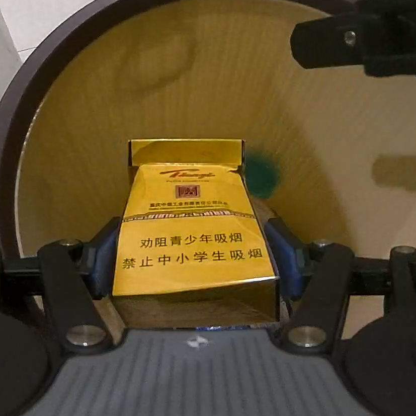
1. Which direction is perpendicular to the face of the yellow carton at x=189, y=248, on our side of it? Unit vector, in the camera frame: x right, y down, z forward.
x=0.01, y=-0.77, z=-0.64
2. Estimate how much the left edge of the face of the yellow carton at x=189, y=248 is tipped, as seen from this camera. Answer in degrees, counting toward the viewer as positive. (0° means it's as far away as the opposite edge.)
-2
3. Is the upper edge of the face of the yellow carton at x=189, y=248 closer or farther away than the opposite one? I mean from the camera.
Farther away
